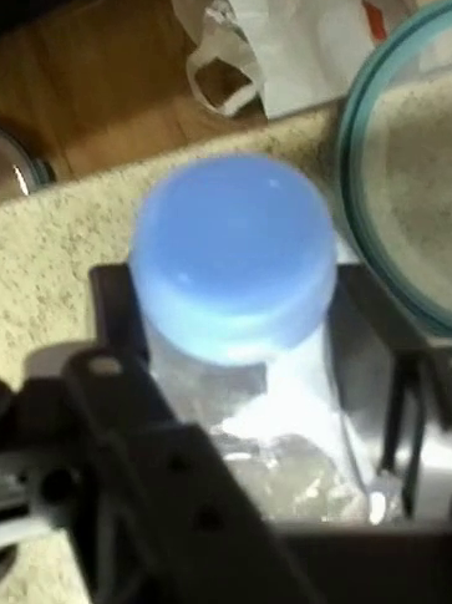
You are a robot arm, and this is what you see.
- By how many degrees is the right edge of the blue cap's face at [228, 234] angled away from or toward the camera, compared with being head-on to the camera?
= 3° away
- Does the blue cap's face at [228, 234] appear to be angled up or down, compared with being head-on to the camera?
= up
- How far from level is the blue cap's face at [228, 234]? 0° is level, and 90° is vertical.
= 26°
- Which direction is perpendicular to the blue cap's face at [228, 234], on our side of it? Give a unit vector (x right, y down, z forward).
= [0.04, -0.47, -0.88]
